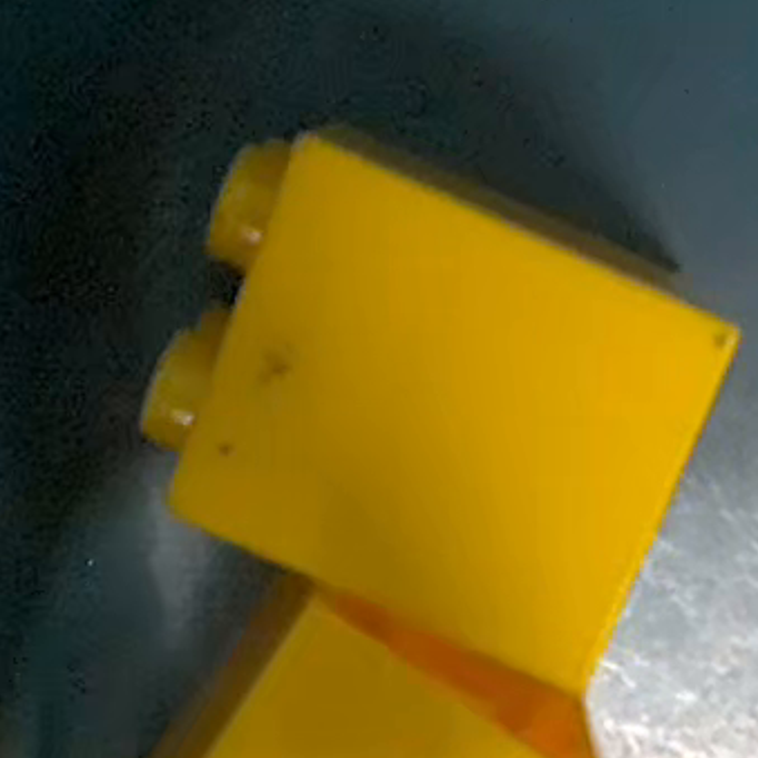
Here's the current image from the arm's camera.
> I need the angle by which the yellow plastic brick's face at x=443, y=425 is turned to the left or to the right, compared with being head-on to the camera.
Left by 1 degree.
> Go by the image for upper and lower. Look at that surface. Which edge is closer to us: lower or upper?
Upper.
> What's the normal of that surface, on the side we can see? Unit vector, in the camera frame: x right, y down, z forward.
x=-0.07, y=0.22, z=-0.97
